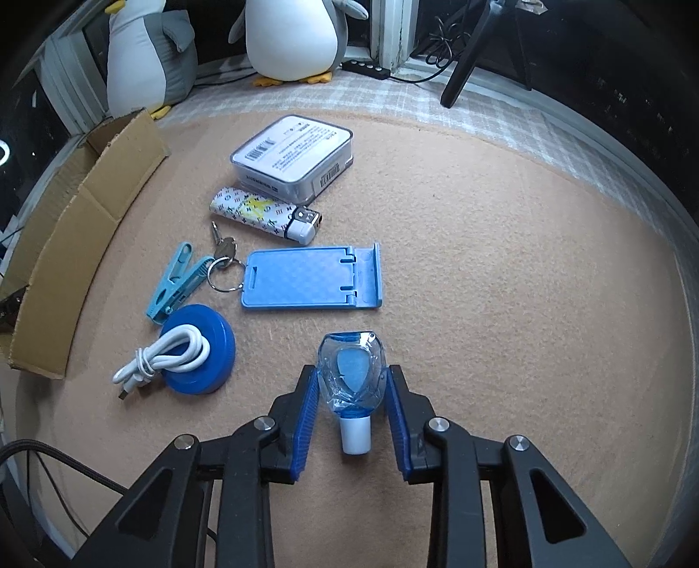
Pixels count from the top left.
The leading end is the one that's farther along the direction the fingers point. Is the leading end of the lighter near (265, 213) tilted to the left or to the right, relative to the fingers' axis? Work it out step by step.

Ends: left (212, 197); right (317, 232)
Axis, right to left (right, down, forward): [-0.90, -0.38, 0.19]
Fingers: [0.00, -0.19, 0.98]
Result: To the left

